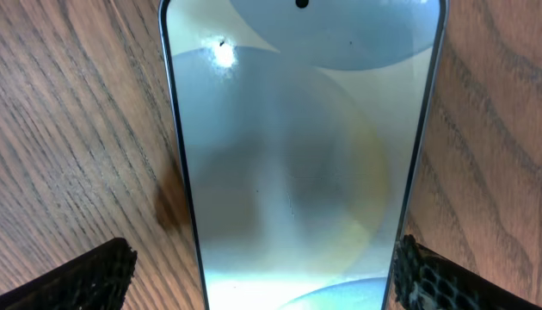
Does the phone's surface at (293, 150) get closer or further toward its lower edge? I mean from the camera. further
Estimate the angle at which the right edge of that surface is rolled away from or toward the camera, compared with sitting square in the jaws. toward the camera by 1°
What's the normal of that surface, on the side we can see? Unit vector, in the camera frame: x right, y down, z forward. [0.00, 0.39, -0.92]
